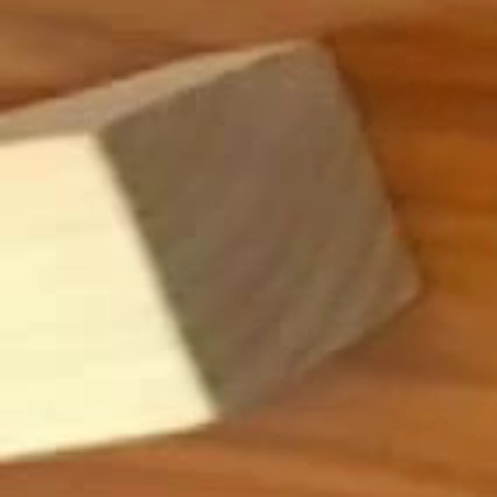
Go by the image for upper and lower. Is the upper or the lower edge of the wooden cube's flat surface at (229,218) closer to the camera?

lower

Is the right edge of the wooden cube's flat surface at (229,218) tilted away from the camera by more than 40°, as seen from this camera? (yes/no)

yes

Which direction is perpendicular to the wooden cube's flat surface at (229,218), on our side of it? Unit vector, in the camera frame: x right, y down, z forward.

x=0.75, y=-0.10, z=-0.65

